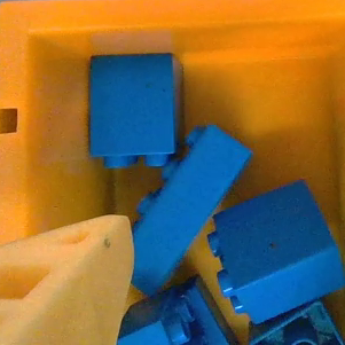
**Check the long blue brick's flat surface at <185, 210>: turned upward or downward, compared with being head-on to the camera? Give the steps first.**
Normal (right, down, forward): (-0.14, 0.09, -0.99)
Result: Down.

